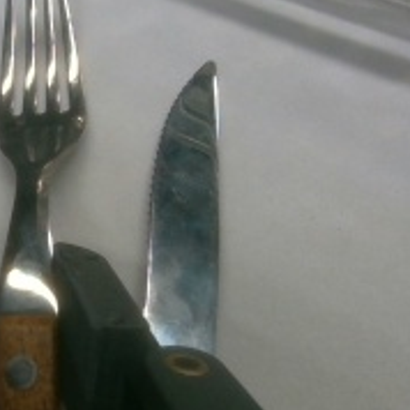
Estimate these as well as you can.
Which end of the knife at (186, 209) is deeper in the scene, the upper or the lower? The upper end
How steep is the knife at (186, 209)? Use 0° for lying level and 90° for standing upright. 2 degrees
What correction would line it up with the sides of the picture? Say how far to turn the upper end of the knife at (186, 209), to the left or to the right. Turn it to the left by 3 degrees
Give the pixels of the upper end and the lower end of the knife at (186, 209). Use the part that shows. (194, 64) and (178, 347)
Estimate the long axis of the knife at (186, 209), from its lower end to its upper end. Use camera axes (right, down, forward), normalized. [0.02, -0.89, 0.46]
